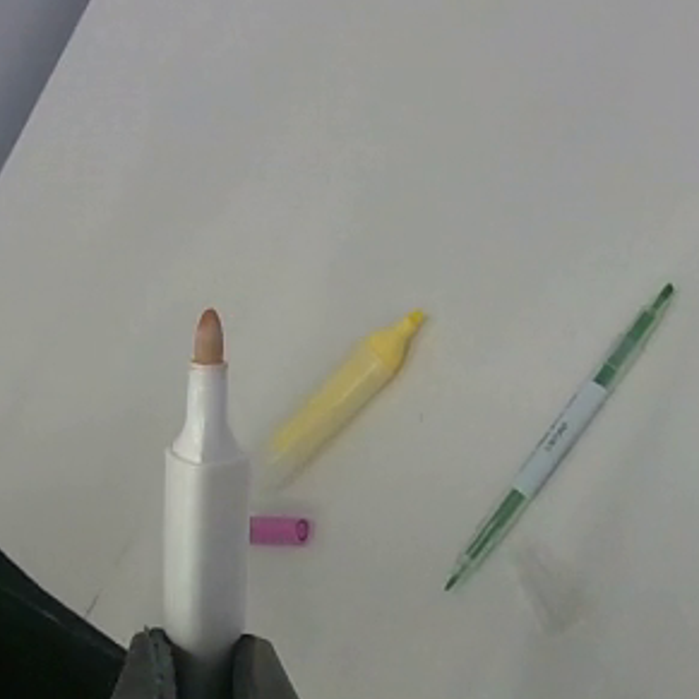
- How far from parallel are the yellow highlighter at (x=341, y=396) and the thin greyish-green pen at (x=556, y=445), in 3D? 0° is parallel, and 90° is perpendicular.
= 12°
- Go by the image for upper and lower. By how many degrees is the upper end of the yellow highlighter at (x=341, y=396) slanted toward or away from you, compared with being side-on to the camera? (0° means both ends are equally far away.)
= 5° toward
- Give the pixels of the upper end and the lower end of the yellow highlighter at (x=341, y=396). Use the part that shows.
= (x=423, y=313) and (x=263, y=477)
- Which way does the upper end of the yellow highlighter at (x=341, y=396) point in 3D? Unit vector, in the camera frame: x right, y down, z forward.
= (0.70, -0.72, -0.04)
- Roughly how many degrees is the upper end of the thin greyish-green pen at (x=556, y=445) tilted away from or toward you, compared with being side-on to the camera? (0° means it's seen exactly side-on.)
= 8° away
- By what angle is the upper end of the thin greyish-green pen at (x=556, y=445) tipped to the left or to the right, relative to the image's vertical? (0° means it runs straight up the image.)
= 37° right
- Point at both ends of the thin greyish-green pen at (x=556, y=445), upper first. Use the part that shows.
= (x=674, y=286) and (x=448, y=590)
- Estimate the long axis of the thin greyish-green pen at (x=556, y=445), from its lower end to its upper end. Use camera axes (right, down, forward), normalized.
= (0.57, -0.82, 0.10)
